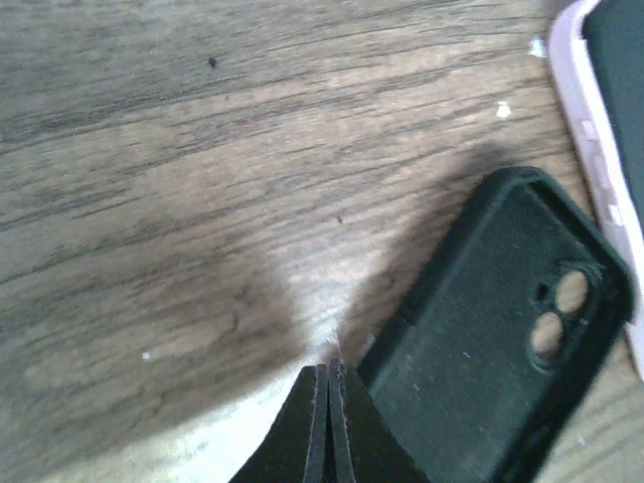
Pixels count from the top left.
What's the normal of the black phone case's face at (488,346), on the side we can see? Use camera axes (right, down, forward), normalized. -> (0.32, 0.14, -0.94)
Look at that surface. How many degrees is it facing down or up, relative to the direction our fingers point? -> up by 15 deg
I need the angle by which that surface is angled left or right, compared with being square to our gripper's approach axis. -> right by 20 deg
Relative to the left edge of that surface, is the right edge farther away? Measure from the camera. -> yes
